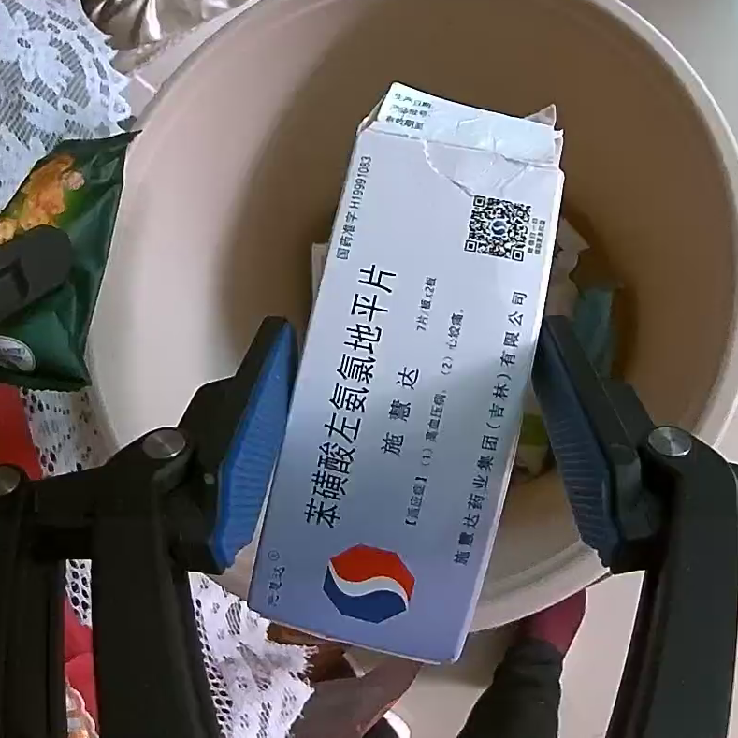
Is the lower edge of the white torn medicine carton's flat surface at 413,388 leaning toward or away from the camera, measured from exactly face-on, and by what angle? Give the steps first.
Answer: Normal (right, down, forward): (-0.13, -0.07, -0.99)
Result: 2 degrees toward
